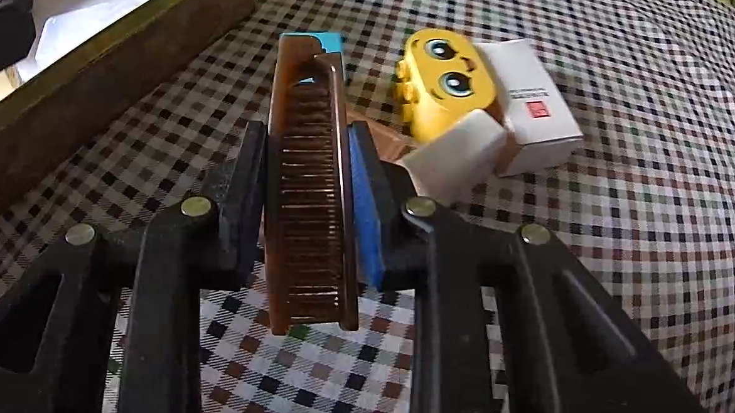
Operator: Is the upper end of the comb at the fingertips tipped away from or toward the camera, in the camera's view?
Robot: Away from the camera.
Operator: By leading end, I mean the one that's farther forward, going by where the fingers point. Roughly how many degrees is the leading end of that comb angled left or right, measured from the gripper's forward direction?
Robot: Left by 3°.
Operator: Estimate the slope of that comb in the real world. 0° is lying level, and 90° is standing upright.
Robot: 14°.
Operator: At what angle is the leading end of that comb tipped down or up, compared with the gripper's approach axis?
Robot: Up by 37°.
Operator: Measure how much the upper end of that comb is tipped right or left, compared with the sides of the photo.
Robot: Left by 3°.
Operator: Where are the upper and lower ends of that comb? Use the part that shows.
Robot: 303,32 and 317,334
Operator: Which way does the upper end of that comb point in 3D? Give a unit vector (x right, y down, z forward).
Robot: (-0.11, -0.97, 0.21)
